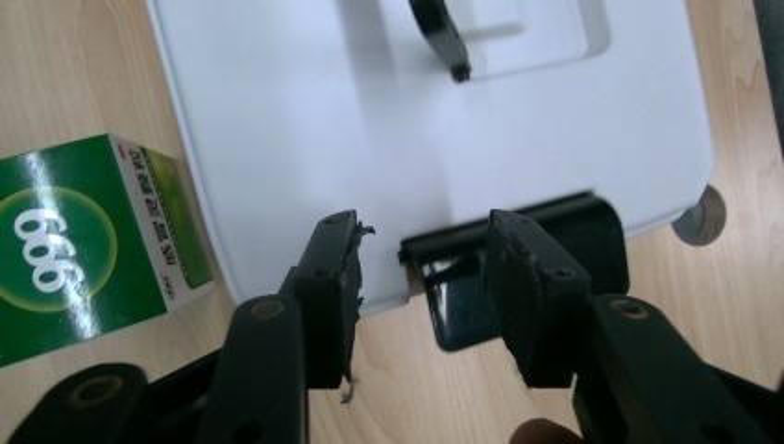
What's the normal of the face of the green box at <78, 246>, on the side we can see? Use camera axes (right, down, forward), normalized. x=0.16, y=0.00, z=-0.99
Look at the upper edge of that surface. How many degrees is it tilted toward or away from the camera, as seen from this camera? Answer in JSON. {"direction": "toward", "degrees": 3}
